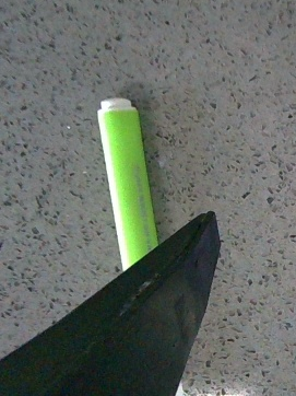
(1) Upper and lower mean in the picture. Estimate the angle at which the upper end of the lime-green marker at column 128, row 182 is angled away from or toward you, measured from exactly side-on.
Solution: toward by 1 deg
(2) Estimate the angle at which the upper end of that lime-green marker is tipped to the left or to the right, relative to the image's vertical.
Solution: left by 8 deg
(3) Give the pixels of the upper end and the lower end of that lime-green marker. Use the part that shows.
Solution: column 117, row 98 and column 139, row 266
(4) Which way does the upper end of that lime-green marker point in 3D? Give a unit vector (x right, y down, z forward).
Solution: (-0.15, -0.99, -0.06)
